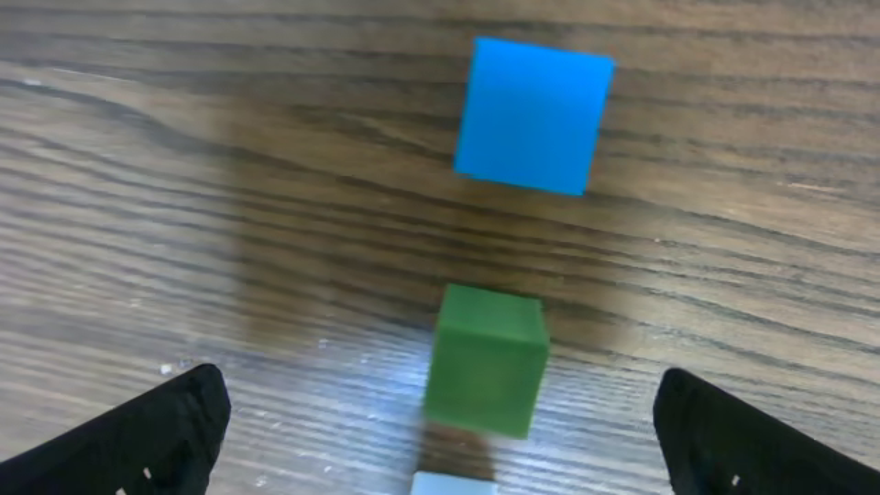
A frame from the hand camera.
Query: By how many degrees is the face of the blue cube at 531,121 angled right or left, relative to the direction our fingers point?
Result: left by 7 deg
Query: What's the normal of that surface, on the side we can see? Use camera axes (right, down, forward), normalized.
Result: [-0.13, 0.20, -0.97]
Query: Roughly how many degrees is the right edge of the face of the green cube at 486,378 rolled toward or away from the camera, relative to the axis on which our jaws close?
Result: toward by 4 deg
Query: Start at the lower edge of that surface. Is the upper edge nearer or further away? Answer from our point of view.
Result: nearer
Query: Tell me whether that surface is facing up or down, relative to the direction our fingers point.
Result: up
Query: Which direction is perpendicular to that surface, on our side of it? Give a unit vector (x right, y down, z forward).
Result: [-0.08, 0.24, -0.97]
